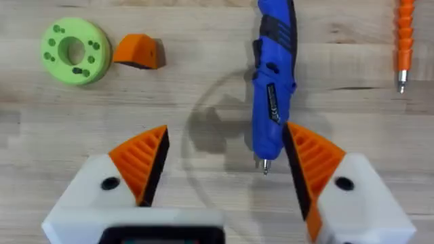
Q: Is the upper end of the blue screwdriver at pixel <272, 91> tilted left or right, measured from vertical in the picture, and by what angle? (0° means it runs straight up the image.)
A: right by 4 deg
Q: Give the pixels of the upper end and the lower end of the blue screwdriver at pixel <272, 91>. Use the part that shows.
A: <279, 0> and <265, 174>
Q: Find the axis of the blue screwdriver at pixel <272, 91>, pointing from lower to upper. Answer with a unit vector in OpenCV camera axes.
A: [0.07, -1.00, -0.06]
